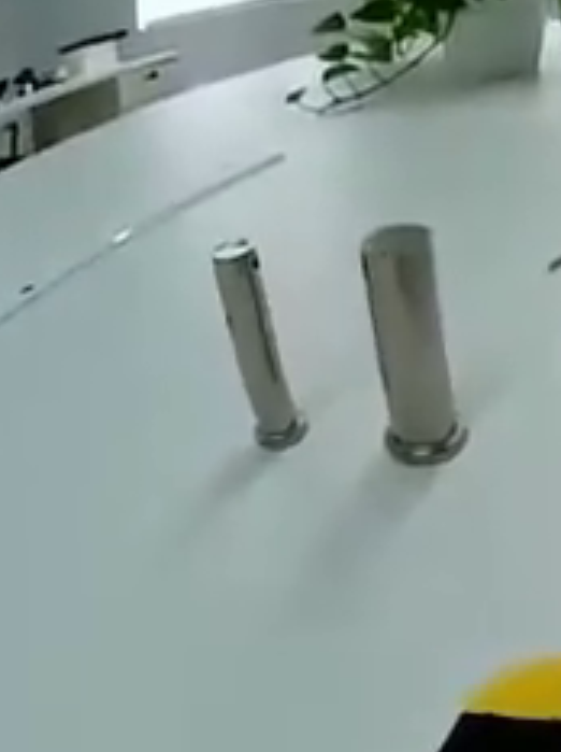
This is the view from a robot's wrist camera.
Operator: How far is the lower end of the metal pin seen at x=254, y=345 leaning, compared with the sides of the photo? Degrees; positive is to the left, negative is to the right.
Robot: -15
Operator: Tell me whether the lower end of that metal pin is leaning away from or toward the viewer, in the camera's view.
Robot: away from the viewer
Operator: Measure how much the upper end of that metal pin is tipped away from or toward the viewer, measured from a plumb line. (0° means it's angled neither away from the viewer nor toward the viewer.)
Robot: 0 degrees
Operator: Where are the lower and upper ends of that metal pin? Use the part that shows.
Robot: x=285, y=448 and x=230, y=241
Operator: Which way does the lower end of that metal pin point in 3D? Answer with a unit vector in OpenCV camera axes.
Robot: x=0.24, y=0.84, z=0.49
